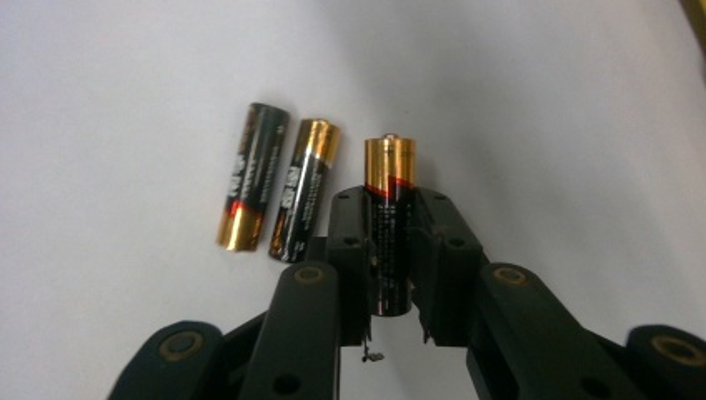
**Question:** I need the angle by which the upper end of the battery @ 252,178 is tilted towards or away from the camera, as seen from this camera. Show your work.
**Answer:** Ends: upper 269,105; lower 235,251
Axis, lower to upper (right, down, forward): (0.23, -0.97, -0.01)
Result: Towards by 1 deg

